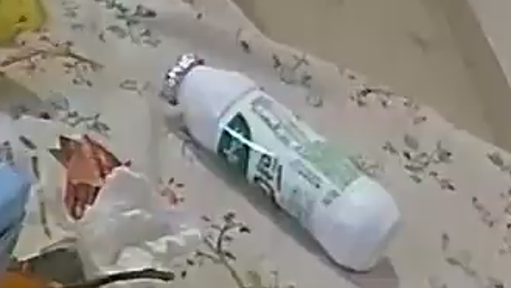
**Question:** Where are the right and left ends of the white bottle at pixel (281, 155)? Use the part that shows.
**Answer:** (387, 250) and (170, 67)

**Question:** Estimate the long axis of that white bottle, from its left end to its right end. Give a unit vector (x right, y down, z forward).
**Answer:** (0.75, 0.58, -0.31)

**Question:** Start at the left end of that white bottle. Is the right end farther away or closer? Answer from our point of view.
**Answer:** Closer.

